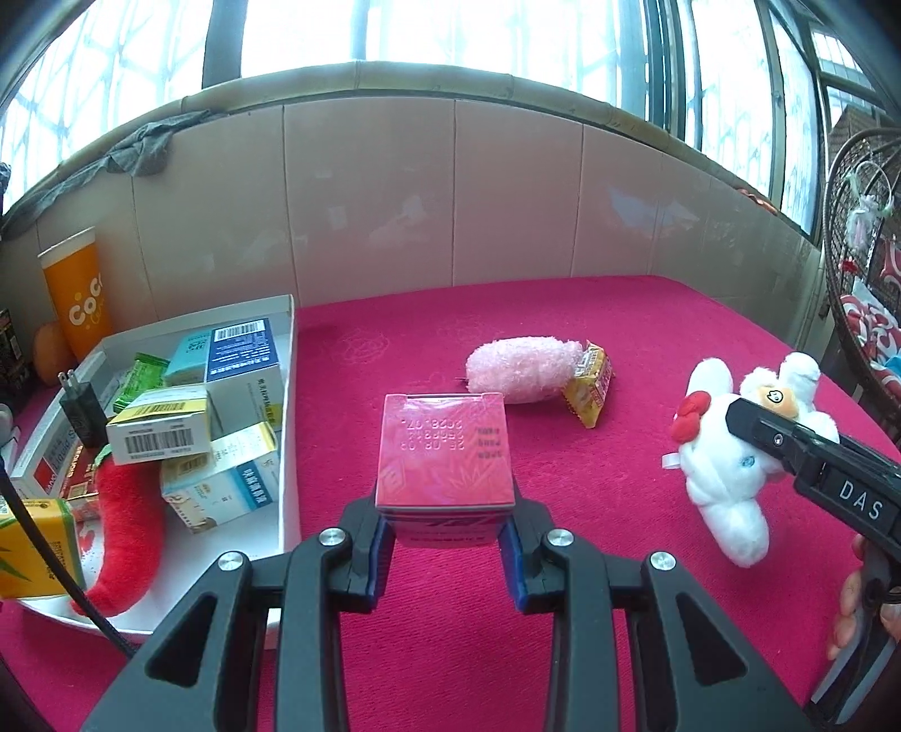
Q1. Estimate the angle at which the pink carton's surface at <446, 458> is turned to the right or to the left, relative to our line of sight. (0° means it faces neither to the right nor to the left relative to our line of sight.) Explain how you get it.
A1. Normal (right, down, forward): x=0.01, y=-0.60, z=-0.80
Result: 0°

